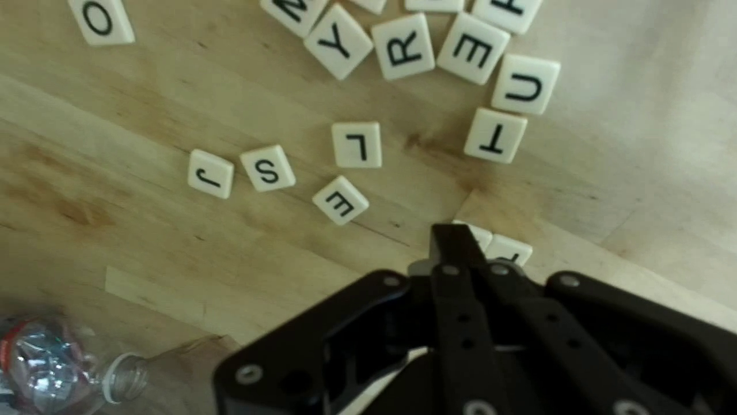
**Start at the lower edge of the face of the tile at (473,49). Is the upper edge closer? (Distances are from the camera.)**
Yes

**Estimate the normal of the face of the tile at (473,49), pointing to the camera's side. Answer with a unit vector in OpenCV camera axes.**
x=-0.17, y=0.55, z=-0.82

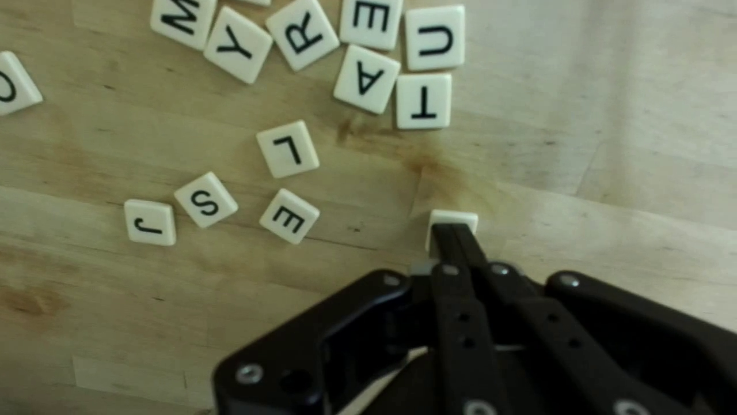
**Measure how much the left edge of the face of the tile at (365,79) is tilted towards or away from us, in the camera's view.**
Away by 6 degrees

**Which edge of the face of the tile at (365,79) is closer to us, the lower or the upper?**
Upper

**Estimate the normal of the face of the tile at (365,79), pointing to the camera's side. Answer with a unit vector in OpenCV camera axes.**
x=-0.10, y=0.43, z=-0.90

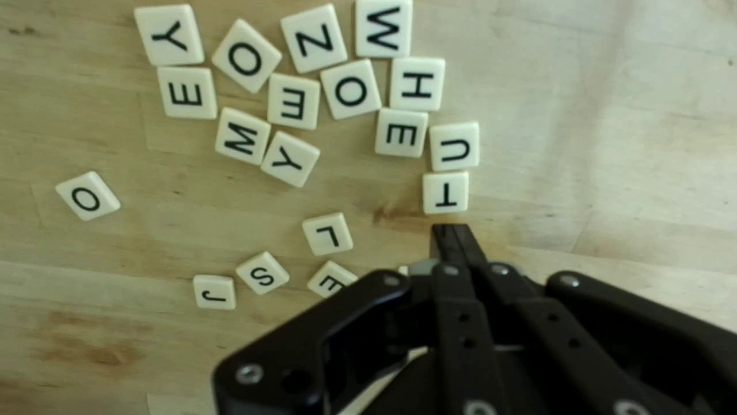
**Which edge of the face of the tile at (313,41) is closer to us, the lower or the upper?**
Upper

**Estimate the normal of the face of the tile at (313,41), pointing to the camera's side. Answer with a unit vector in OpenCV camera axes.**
x=-0.01, y=0.50, z=-0.87

